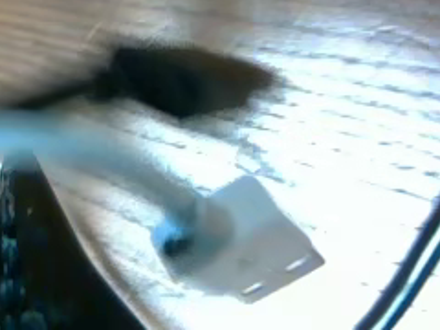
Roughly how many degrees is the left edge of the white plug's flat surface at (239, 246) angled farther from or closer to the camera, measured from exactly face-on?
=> Farther by 24 degrees.
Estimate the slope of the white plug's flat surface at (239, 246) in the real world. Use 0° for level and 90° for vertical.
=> 0 degrees.
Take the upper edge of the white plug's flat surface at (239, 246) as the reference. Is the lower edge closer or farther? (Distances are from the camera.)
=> Farther.
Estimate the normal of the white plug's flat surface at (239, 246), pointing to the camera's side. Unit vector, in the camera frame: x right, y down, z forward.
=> [-0.37, 0.36, -0.86]
